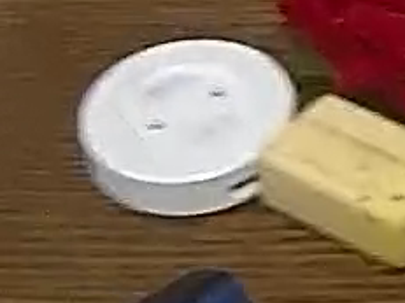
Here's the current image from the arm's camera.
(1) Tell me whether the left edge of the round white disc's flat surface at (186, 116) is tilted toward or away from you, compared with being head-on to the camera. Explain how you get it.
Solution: Normal (right, down, forward): [-0.17, -0.72, -0.67]
Result: Away
